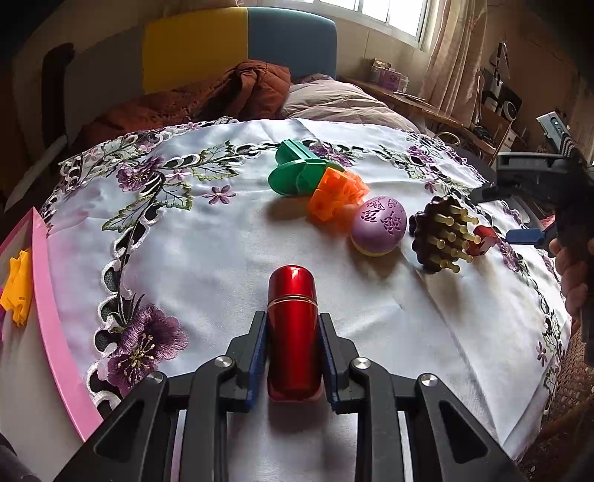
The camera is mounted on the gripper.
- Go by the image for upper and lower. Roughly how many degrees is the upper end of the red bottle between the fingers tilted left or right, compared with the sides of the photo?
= 2° left
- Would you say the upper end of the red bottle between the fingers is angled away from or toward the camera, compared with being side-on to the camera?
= Away
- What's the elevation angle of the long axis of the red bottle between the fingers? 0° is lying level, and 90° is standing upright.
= 0°
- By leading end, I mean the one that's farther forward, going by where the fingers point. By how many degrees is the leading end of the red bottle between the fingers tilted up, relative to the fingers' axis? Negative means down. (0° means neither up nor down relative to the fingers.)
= 37
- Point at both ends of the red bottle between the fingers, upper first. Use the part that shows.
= [290, 265] and [295, 401]
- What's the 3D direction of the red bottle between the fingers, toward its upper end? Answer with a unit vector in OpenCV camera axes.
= x=-0.05, y=-0.74, z=0.67
